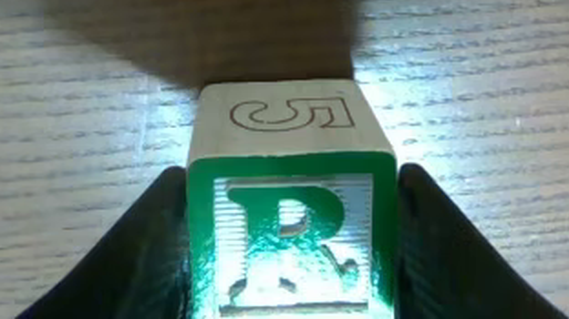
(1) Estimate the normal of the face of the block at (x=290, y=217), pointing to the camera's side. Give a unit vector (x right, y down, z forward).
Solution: x=0.03, y=0.35, z=-0.94
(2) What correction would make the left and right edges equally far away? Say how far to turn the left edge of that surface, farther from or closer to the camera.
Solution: Turn it 3 degrees farther from the camera.
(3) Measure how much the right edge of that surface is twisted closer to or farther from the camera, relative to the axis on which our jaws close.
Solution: 2 degrees farther.
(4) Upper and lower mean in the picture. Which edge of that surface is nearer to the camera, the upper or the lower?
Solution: Upper.
